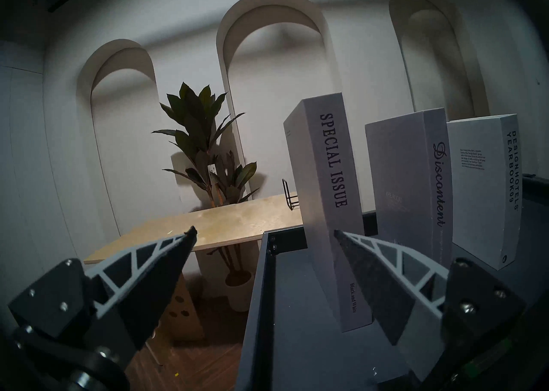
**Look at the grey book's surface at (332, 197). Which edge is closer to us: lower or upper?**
upper

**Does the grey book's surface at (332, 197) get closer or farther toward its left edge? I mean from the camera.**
closer

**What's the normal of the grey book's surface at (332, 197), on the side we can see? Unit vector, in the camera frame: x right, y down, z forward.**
[0.08, 0.19, -0.98]

